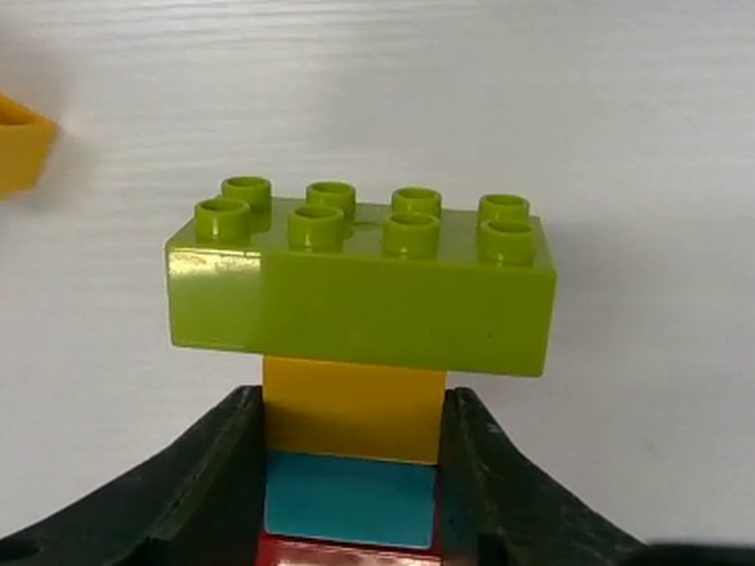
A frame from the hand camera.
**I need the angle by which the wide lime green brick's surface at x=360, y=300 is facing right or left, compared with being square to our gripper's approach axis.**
6° left

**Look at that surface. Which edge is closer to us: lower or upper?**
upper

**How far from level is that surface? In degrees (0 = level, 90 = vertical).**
6°

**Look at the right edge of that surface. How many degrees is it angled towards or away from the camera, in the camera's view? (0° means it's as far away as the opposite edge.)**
7° towards

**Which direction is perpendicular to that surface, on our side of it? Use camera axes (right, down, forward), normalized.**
(-0.09, 0.32, -0.94)

